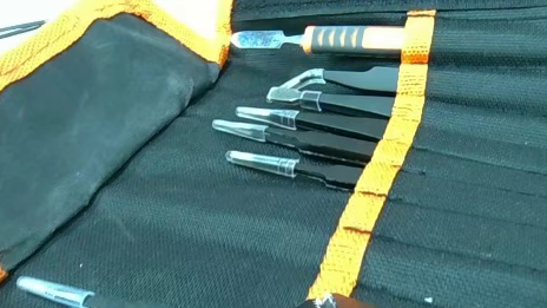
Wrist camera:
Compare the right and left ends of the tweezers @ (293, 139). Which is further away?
Left

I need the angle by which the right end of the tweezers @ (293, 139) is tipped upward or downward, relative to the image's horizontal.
11° down

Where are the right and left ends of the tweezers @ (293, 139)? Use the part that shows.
(373, 154) and (212, 124)

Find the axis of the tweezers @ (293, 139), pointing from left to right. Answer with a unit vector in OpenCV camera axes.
x=0.86, y=0.17, z=-0.49

